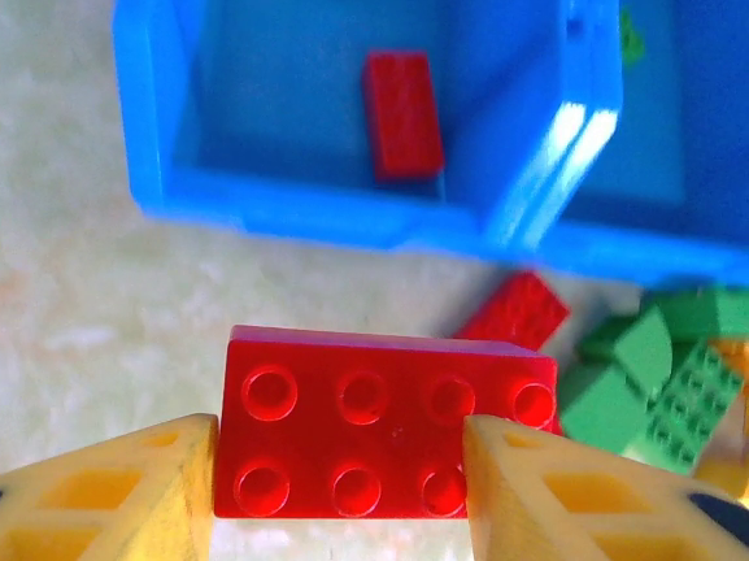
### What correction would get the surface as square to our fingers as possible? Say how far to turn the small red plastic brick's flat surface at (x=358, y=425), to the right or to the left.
turn it 10 deg left

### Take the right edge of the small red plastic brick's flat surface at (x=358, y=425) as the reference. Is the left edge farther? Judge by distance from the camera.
no

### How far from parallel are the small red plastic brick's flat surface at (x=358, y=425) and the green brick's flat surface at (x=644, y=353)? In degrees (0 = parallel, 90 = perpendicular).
10 deg

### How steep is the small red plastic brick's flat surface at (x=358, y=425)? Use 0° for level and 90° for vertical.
10 deg

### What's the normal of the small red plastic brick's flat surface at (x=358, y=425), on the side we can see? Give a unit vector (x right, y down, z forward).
x=0.21, y=0.04, z=-0.98

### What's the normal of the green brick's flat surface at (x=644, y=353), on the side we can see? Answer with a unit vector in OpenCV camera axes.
x=0.24, y=-0.13, z=-0.96

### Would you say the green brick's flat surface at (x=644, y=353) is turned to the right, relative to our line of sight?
yes

